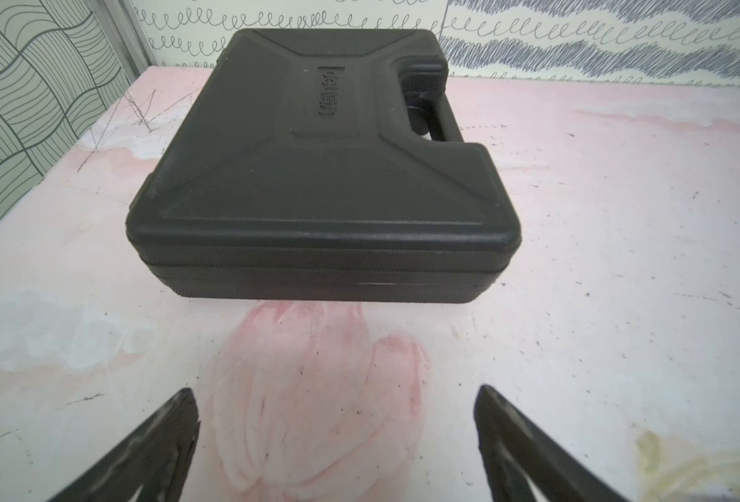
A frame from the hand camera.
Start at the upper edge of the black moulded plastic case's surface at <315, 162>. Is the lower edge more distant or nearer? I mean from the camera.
nearer
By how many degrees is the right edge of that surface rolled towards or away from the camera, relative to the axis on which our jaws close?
0°
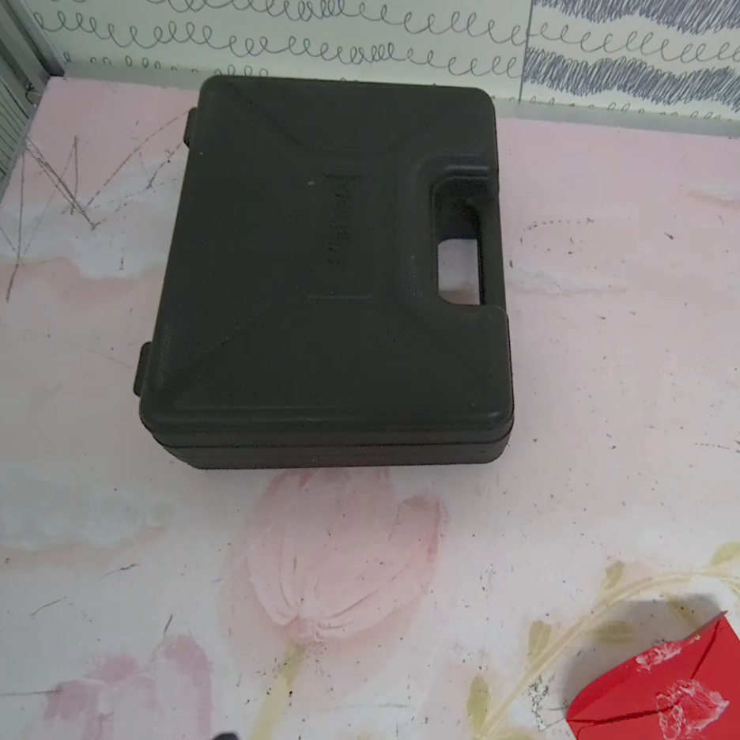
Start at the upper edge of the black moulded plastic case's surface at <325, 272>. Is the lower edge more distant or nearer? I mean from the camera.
nearer
